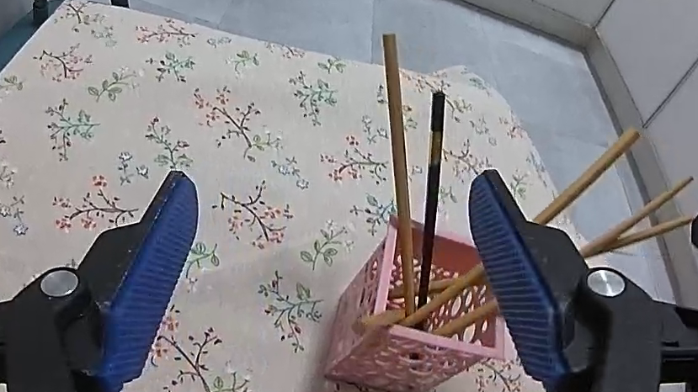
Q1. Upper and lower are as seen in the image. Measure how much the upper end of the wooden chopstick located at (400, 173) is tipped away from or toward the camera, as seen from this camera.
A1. 20° toward.

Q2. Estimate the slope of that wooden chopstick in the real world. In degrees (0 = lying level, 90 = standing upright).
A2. 47°.

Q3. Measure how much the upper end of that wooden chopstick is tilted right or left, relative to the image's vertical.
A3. 5° left.

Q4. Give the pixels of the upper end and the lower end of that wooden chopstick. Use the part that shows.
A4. (388, 33) and (410, 313)

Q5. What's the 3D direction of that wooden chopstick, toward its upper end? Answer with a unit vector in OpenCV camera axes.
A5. (-0.10, -0.93, -0.35)

